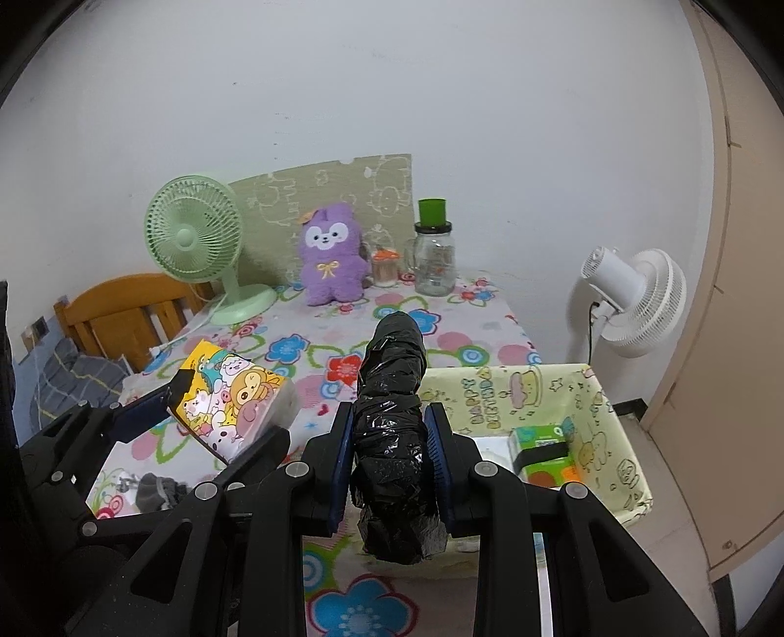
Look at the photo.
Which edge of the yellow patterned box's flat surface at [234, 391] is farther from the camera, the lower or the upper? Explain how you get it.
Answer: Normal (right, down, forward): x=-0.15, y=-0.57, z=-0.81
Result: upper
